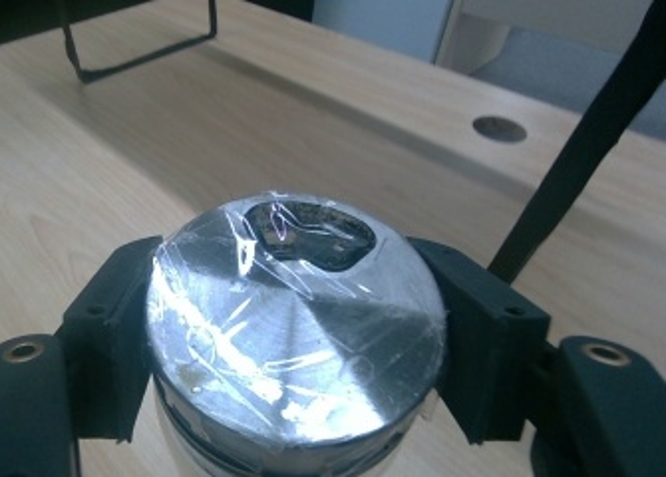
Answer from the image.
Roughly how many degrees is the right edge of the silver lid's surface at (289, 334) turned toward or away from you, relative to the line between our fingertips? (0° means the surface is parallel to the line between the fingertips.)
0 degrees
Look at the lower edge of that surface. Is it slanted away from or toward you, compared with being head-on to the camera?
Toward
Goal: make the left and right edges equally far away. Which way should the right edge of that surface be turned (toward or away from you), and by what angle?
Turn it 7 degrees toward me
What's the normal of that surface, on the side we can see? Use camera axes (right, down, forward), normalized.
x=0.17, y=-0.66, z=-0.73
